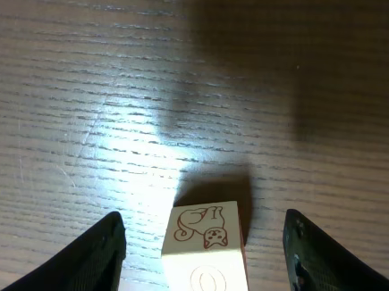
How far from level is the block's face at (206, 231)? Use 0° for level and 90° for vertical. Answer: 89°.
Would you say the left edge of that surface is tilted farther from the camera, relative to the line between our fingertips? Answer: Yep.
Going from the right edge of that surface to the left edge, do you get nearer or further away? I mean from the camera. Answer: Further away.
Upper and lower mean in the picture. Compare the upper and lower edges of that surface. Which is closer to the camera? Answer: The lower edge.
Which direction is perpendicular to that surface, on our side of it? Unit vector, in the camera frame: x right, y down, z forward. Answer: x=-0.16, y=-0.89, z=-0.42
